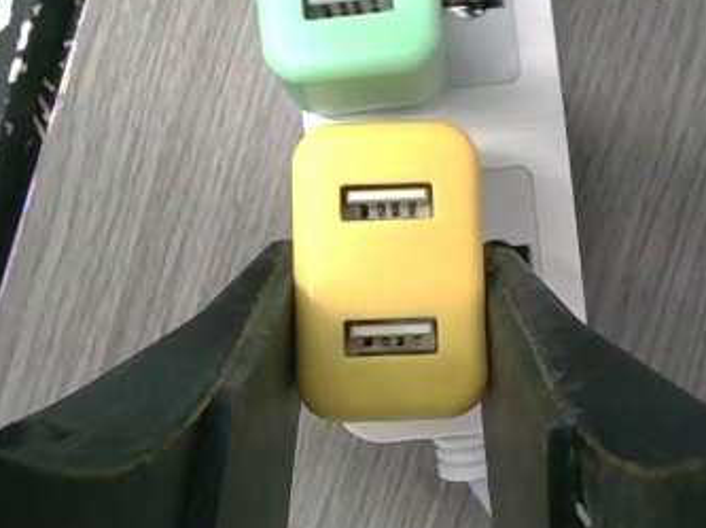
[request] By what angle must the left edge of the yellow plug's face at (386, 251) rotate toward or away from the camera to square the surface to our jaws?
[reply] Turn it 1° away from the camera
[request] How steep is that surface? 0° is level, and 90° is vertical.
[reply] 7°
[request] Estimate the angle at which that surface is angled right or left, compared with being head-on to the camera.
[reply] 0°
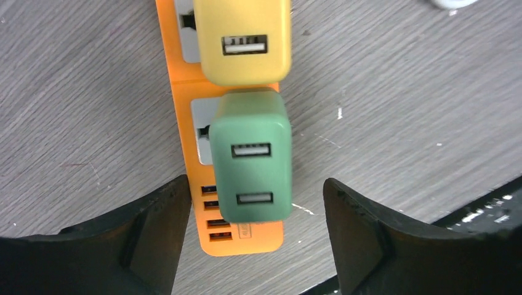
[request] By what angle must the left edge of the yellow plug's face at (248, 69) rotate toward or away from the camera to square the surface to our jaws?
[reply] Turn it 2° away from the camera
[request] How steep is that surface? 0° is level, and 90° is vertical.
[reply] 2°
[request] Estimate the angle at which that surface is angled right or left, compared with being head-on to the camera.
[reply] 0°
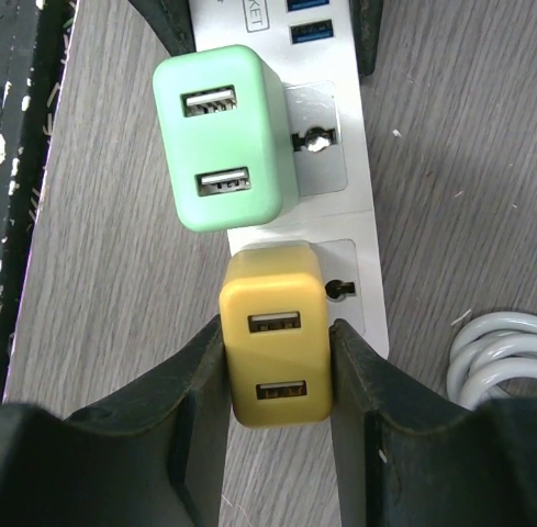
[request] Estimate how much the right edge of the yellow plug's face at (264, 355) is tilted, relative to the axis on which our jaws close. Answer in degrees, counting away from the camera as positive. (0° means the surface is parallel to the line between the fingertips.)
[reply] -1
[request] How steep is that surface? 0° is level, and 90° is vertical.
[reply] 4°
